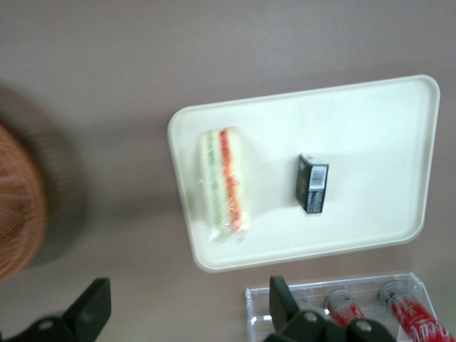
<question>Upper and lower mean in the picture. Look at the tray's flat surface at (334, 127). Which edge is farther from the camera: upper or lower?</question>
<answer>The lower edge.</answer>
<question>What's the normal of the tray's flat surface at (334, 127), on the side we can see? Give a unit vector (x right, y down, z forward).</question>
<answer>[0.05, 0.30, -0.95]</answer>
